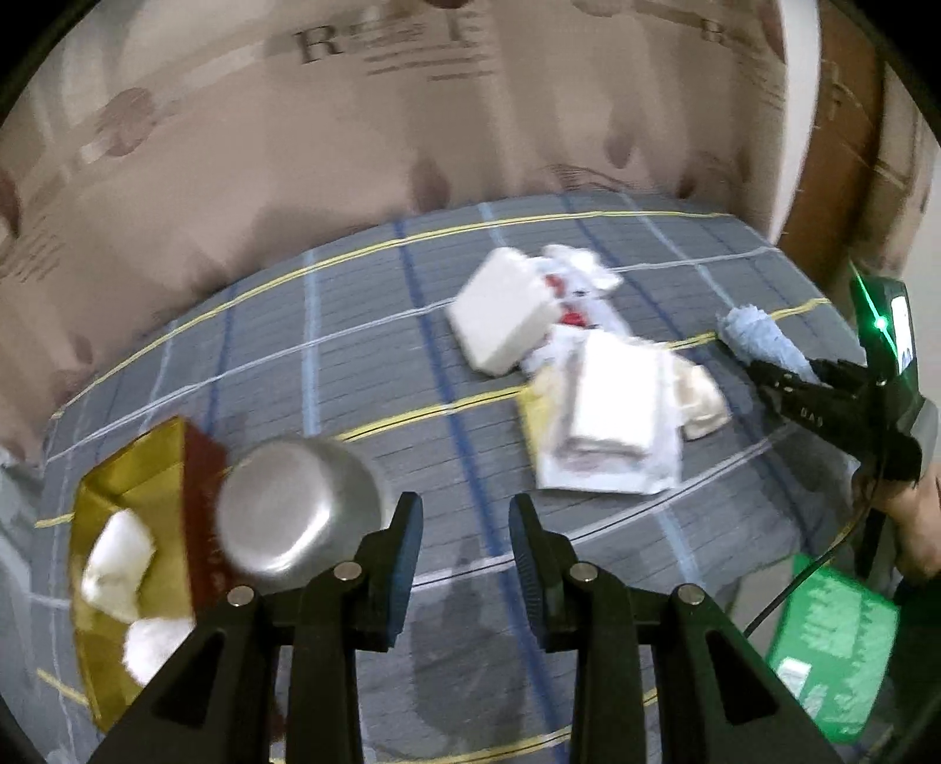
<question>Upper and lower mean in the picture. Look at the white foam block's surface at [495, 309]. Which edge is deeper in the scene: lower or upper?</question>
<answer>Upper</answer>
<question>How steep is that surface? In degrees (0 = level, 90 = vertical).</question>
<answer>44°</answer>
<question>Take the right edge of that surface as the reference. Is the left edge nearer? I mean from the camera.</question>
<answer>No</answer>
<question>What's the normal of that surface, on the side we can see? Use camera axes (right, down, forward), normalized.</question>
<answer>x=-0.69, y=-0.18, z=-0.70</answer>
